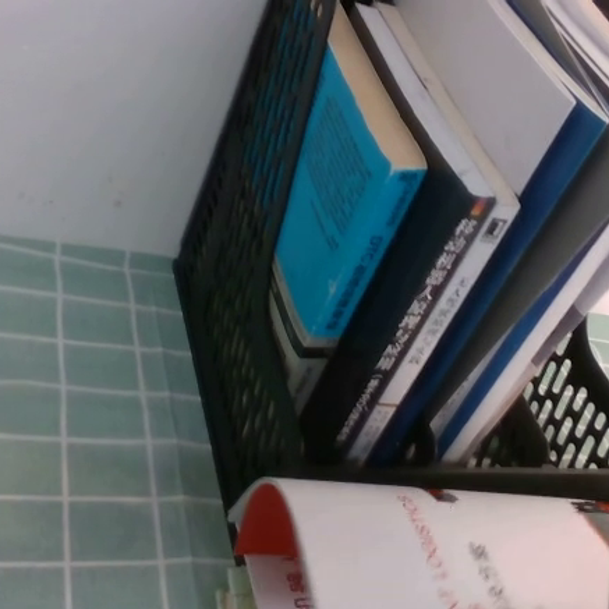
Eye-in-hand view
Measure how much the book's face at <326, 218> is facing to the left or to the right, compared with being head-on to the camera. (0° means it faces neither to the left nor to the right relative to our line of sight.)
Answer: 65° left
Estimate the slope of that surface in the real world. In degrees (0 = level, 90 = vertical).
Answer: 87°
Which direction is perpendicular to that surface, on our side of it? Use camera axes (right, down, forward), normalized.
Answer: x=-0.91, y=-0.06, z=-0.40
